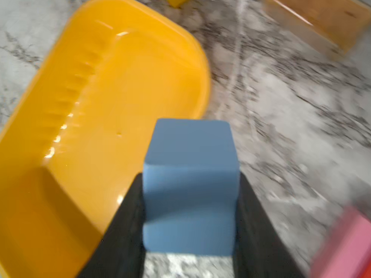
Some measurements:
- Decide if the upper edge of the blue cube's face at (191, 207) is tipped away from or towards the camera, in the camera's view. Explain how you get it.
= Normal (right, down, forward): (-0.08, 0.48, -0.87)
Result: towards
